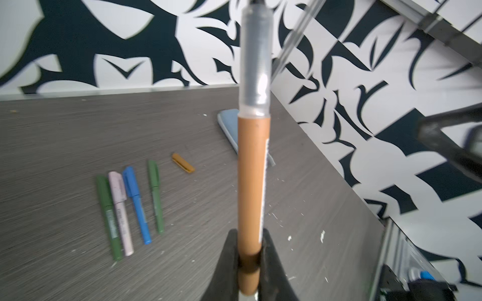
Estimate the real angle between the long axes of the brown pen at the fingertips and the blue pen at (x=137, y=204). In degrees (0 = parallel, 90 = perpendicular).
50 degrees
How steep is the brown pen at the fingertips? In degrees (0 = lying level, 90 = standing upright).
51 degrees
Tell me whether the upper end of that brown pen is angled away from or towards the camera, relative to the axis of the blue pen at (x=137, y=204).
Towards the camera
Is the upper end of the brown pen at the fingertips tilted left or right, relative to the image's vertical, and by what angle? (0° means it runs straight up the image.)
Right by 3 degrees
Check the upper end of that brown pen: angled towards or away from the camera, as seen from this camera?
Towards the camera
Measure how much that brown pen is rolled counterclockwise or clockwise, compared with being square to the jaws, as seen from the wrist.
Clockwise by 2 degrees
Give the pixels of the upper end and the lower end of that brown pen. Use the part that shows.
(x=260, y=0) and (x=246, y=295)
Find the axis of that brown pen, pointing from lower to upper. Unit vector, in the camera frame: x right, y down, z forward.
x=0.03, y=-0.95, z=-0.32
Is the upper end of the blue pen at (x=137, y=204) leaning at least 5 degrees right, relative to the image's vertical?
No
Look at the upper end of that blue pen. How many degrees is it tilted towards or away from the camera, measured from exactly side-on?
Away from the camera by 19 degrees
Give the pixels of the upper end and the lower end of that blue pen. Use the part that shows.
(x=126, y=167) and (x=149, y=243)
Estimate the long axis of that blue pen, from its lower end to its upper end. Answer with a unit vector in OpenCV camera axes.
x=-0.50, y=-0.81, z=0.32
